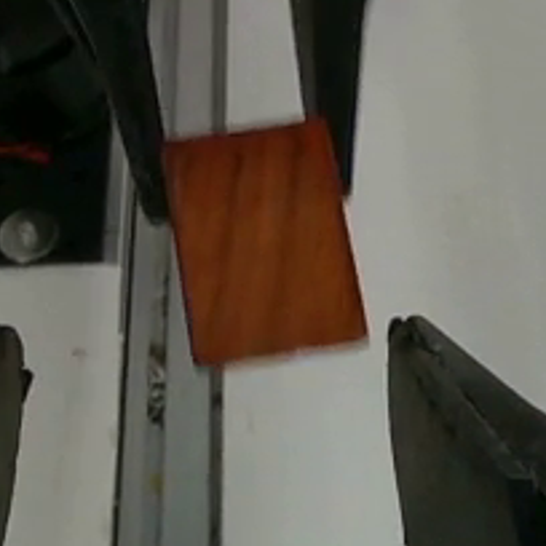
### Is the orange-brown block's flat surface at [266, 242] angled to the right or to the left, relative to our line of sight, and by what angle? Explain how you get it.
Normal (right, down, forward): x=-0.06, y=-0.32, z=-0.95
Result: Left by 4 degrees.

